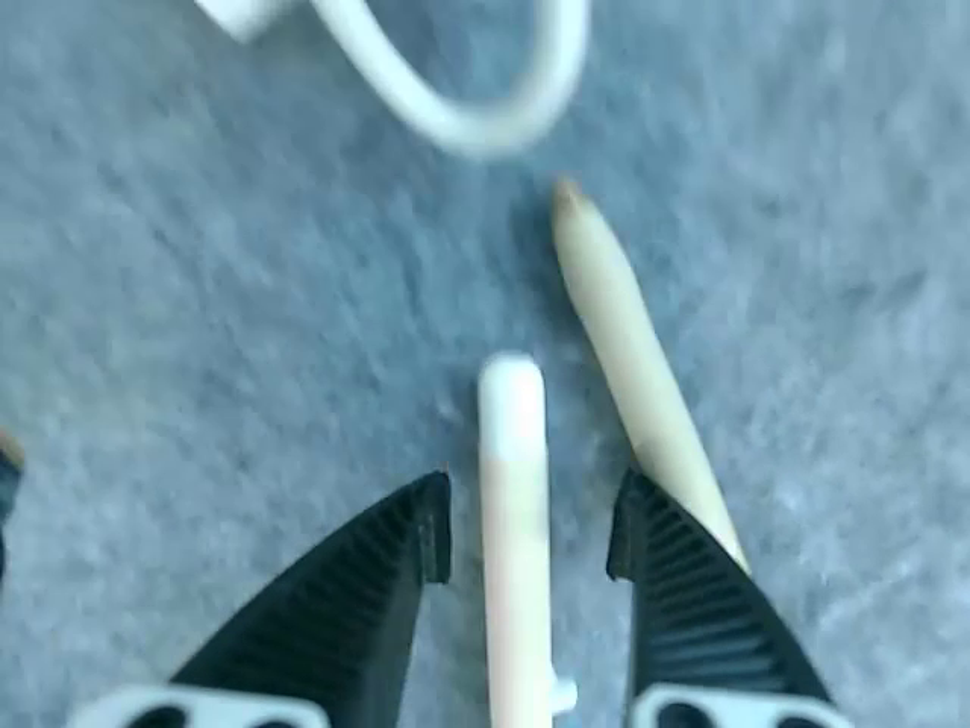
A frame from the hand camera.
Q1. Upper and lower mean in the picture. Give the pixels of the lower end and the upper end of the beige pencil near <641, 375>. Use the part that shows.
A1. <732, 579> and <556, 183>

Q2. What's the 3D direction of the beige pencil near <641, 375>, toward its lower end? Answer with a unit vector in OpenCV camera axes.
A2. x=0.43, y=0.89, z=0.14

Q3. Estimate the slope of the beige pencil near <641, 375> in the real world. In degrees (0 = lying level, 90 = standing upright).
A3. 4°

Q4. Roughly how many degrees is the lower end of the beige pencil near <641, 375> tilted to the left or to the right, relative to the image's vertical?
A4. right by 24°

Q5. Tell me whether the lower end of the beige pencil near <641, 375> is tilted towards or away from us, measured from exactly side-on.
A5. away

